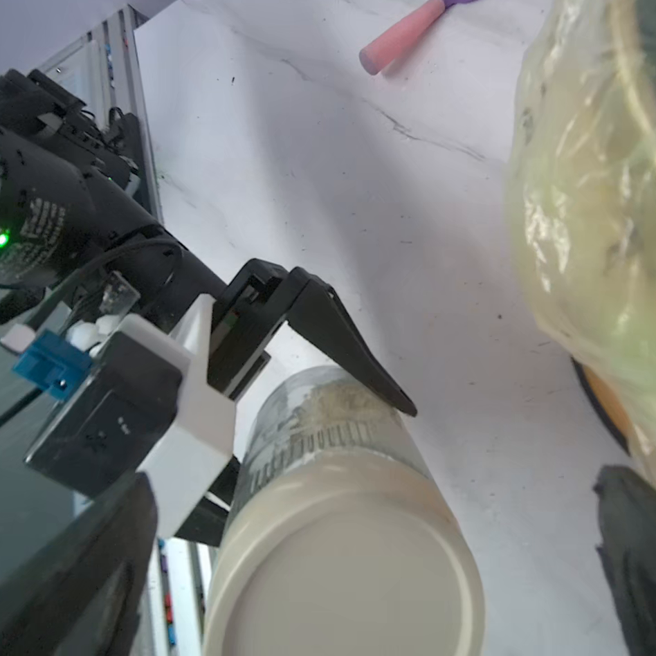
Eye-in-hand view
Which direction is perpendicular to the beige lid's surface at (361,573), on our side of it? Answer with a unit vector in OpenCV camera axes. [0.04, 0.21, -0.98]
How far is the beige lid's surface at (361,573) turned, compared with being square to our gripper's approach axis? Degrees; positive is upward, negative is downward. 25
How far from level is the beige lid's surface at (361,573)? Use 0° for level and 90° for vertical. 37 degrees
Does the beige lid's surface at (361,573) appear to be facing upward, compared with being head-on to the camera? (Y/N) N
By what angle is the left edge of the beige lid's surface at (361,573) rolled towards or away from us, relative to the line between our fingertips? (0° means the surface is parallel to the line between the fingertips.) towards us by 8 degrees
